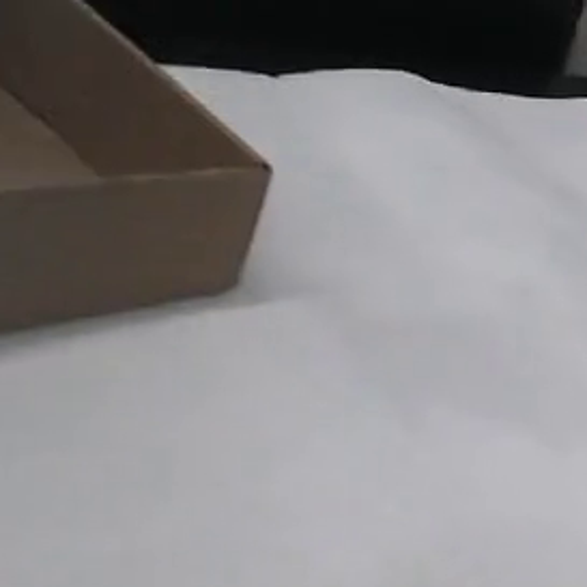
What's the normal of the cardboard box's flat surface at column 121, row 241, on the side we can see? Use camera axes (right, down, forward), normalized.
(0.61, 0.56, -0.56)

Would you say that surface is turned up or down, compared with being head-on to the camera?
Down

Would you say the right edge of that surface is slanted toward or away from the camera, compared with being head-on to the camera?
Away

